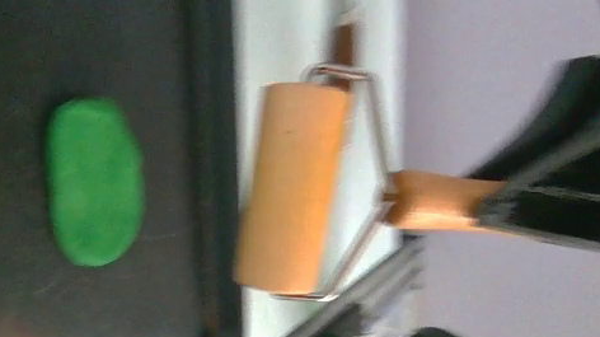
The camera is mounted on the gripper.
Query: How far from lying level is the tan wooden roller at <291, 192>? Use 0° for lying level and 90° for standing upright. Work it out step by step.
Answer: Ends: upper <309, 83>; lower <274, 293>
Axis, lower to upper (right, down, forward): x=0.14, y=-0.98, z=0.11
Up: x=0.88, y=0.01, z=-0.47
Result: 3 degrees
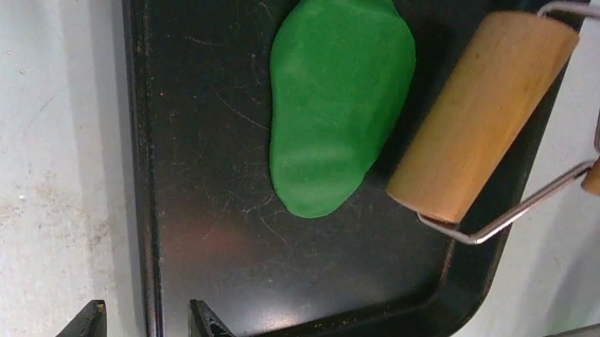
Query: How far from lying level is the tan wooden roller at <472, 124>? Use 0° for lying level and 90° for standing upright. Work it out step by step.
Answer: Ends: upper <538, 15>; lower <419, 213>
Axis, lower to upper (right, down, forward): x=0.37, y=-0.91, z=-0.19
Up: x=0.56, y=0.27, z=-0.78
Result: 6 degrees
